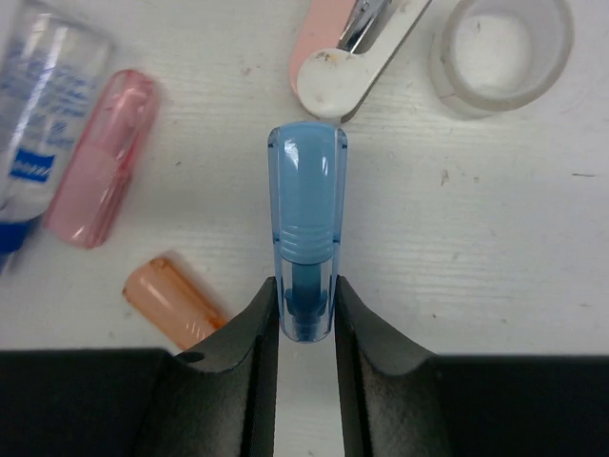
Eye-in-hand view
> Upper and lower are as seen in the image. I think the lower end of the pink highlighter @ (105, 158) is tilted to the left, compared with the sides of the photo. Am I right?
Yes
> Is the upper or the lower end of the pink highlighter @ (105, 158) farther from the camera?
The lower end
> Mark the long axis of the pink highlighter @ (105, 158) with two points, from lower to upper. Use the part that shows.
(69, 244) and (141, 73)
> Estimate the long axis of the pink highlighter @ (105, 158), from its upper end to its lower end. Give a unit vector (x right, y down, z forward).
x=-0.44, y=0.89, z=0.10
